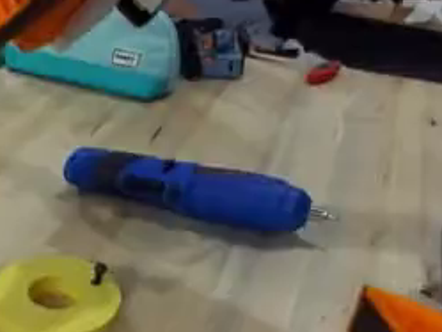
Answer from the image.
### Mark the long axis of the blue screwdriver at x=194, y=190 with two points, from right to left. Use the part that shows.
x=332, y=219 and x=65, y=164

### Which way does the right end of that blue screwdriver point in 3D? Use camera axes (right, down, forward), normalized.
[0.97, 0.21, -0.15]

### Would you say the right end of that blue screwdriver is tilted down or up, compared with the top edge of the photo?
Down

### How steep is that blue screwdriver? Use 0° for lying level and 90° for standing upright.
2°

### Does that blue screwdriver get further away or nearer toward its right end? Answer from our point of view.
Nearer

